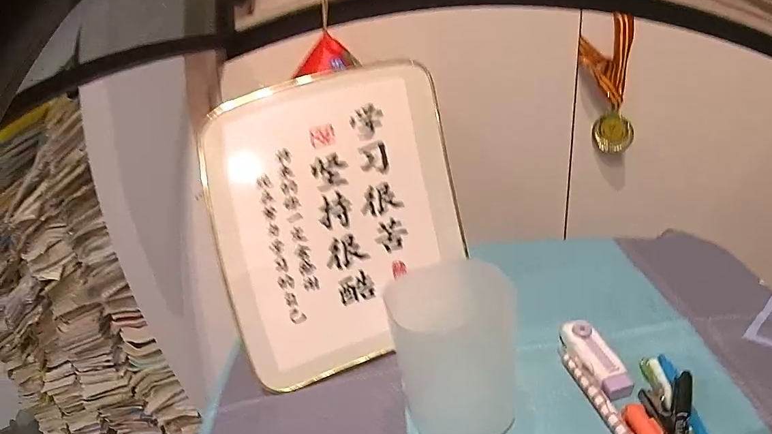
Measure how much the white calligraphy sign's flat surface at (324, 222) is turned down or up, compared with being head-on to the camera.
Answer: up by 7°
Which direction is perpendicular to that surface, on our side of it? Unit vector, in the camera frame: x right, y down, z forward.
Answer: [0.13, -0.13, -0.98]
